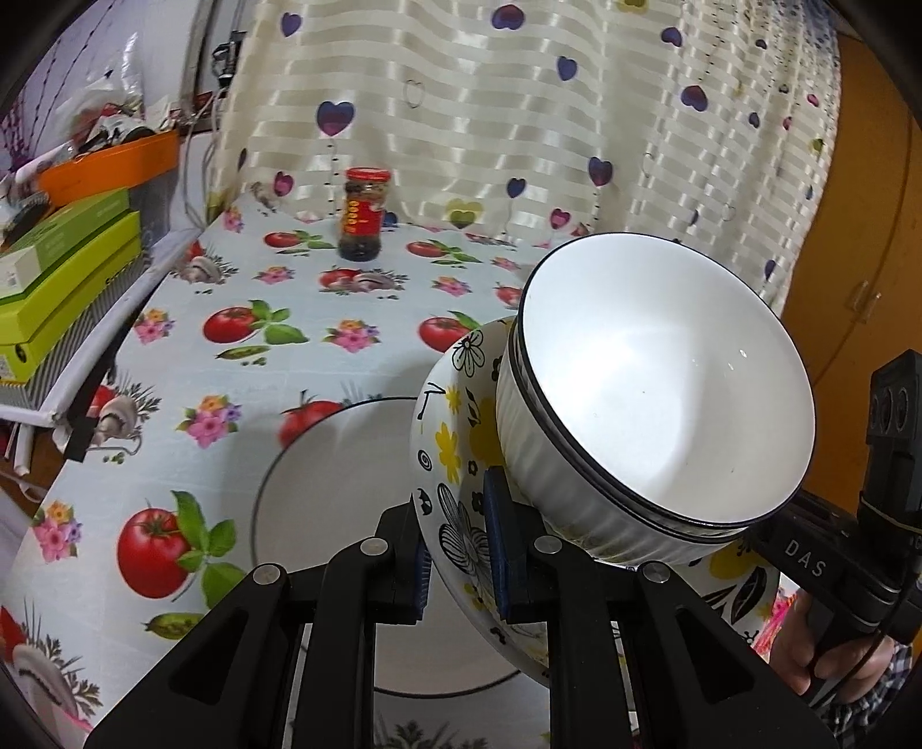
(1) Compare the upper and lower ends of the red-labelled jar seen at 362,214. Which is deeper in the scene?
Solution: Lower
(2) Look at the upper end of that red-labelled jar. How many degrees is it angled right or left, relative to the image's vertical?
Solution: Right by 8°
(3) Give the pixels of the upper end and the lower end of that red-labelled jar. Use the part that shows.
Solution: 370,167 and 356,261
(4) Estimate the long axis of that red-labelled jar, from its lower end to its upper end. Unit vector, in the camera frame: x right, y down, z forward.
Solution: x=0.24, y=-0.73, z=-0.63
